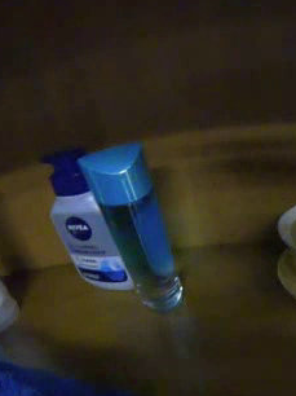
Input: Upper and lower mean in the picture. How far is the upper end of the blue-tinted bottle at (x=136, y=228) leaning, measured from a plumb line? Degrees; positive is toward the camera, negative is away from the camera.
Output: 5
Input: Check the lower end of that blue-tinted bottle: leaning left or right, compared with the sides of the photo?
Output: right
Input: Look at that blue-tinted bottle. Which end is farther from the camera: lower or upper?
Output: lower
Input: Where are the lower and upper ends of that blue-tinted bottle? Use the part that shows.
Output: (x=169, y=309) and (x=107, y=147)
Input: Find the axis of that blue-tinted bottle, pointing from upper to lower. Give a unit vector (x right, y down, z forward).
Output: (0.26, 0.84, 0.48)
